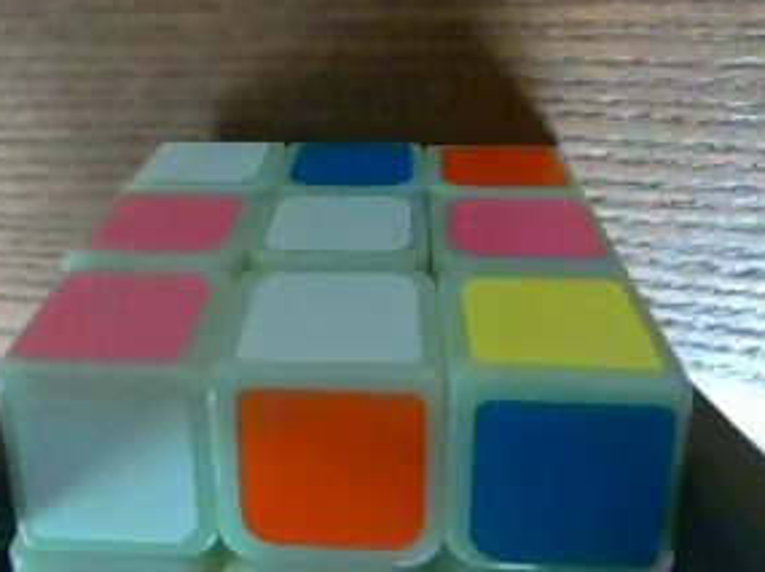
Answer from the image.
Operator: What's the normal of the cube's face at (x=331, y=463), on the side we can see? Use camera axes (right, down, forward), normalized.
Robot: (-0.01, 0.44, -0.90)
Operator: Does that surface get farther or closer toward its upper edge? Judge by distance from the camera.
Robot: Closer
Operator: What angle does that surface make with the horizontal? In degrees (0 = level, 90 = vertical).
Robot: 6°
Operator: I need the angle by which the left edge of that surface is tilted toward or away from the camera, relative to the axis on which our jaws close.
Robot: 5° away
